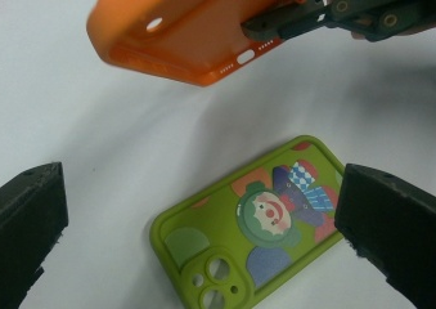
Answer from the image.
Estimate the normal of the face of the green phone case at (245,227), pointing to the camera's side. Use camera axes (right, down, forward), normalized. x=0.21, y=-0.46, z=-0.86
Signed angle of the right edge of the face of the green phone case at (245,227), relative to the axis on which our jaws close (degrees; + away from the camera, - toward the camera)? 5
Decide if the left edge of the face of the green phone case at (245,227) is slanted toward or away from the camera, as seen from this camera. toward
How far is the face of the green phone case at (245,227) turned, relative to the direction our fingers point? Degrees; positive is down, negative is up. -45
